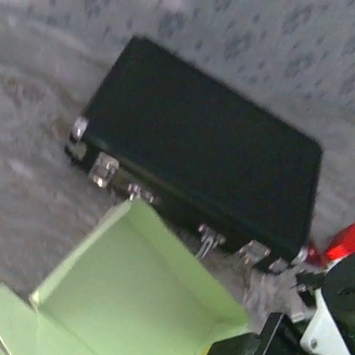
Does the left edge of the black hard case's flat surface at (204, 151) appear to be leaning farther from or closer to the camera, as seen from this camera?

Closer.

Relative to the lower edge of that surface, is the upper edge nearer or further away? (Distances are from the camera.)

Further away.

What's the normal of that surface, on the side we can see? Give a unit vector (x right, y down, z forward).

x=0.45, y=-0.55, z=-0.71

